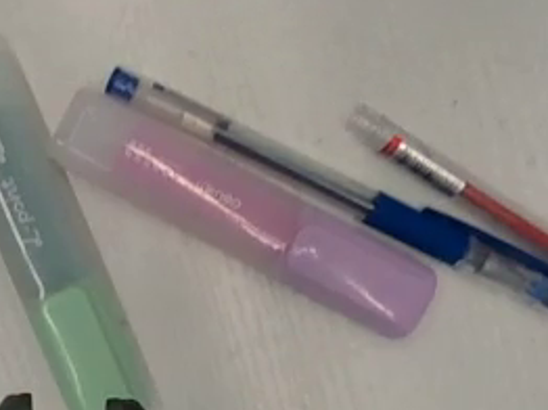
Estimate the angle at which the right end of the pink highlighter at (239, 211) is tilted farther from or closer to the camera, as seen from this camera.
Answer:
7° farther from the camera
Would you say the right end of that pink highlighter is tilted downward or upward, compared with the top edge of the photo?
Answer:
downward
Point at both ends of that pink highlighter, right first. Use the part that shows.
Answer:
(425, 311) and (63, 118)
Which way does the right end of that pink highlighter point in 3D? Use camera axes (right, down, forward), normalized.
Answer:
(0.87, 0.48, 0.14)
